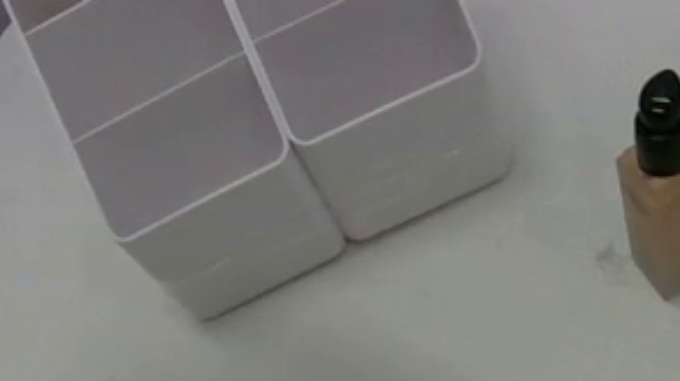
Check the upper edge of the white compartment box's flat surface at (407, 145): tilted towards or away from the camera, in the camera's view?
towards
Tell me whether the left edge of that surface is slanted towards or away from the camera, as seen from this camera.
towards
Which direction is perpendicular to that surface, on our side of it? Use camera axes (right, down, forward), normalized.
x=0.25, y=0.66, z=-0.70
